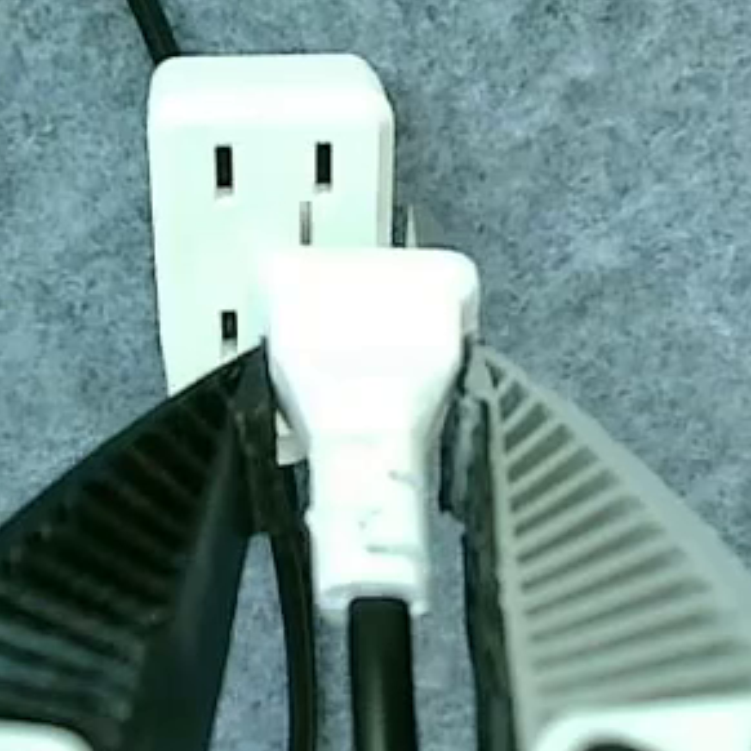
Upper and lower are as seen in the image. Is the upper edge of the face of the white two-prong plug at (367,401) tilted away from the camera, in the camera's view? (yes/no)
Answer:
Yes.
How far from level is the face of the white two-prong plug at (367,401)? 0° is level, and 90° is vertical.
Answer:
48°.
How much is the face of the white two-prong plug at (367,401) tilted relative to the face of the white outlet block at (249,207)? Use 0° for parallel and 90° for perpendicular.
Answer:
55°.
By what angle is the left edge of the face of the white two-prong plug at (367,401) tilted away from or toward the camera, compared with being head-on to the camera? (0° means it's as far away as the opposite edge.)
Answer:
0°.
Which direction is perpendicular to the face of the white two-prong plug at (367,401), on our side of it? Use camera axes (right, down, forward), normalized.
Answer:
(0.00, -0.42, -0.91)
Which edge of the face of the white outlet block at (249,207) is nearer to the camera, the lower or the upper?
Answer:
Upper.
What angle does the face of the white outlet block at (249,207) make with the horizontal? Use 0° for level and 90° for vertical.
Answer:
7°.
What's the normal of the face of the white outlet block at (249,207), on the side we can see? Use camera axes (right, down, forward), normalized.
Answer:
(0.00, 0.50, -0.87)
